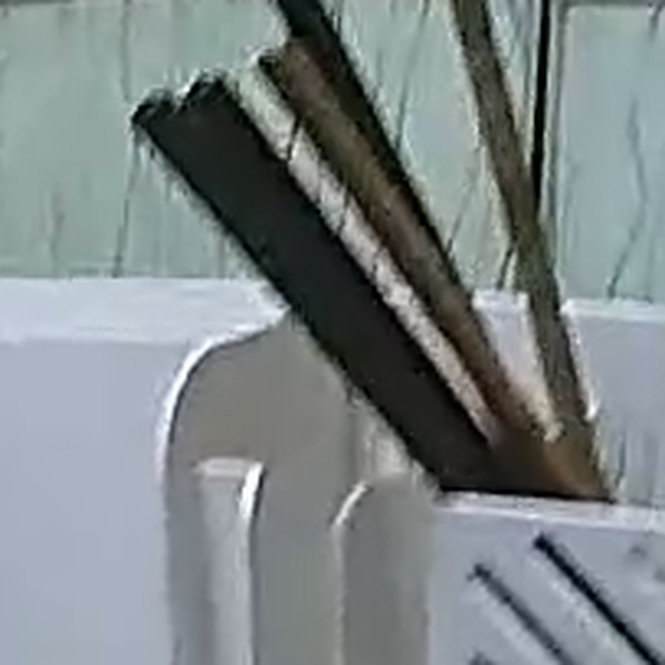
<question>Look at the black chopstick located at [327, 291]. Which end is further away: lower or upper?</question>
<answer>the lower end</answer>
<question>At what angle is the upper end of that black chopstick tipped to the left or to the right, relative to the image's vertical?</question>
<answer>38 deg to the left</answer>
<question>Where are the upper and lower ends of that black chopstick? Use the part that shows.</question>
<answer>[164, 86] and [489, 499]</answer>
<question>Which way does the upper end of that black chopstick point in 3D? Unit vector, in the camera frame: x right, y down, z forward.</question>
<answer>(-0.59, -0.75, -0.29)</answer>
